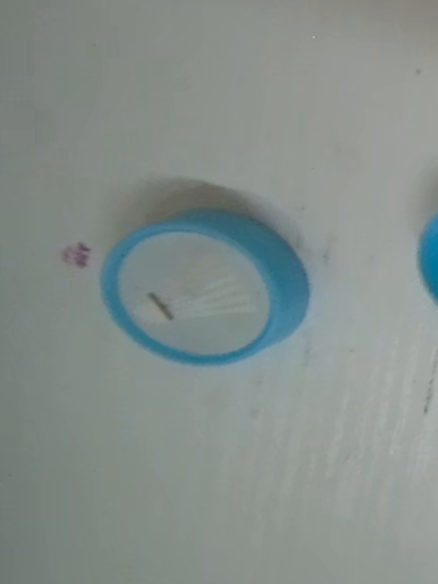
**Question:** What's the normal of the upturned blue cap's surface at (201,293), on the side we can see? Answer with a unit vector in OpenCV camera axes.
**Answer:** x=-0.50, y=0.29, z=-0.81

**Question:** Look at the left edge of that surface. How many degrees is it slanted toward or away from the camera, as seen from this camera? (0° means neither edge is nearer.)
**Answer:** 32° away.

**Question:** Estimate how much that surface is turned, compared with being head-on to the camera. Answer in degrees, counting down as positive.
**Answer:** 20

